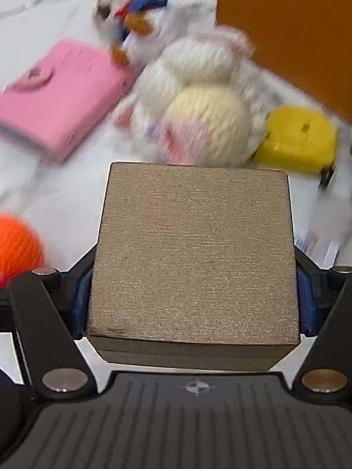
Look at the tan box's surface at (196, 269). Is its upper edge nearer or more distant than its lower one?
more distant
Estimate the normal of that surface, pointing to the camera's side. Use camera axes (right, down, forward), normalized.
(-0.02, -0.46, -0.89)
